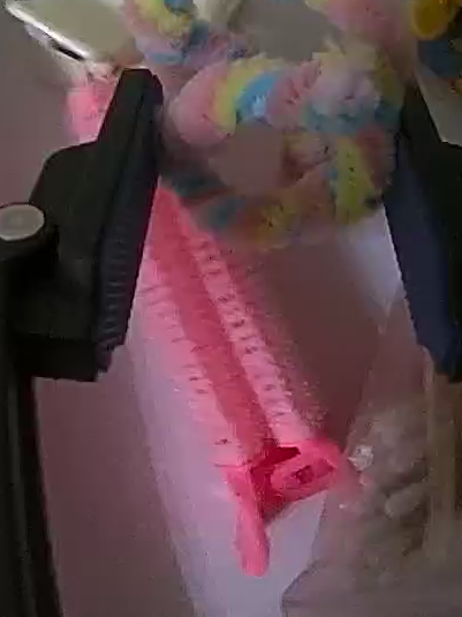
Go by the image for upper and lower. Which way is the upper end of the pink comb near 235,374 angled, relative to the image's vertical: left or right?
Left

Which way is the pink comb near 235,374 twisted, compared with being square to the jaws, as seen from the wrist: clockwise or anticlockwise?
Anticlockwise

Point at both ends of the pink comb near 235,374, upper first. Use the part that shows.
160,186 and 321,552

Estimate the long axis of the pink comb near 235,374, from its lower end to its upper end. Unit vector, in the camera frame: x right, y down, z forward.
[-0.36, -0.93, -0.05]

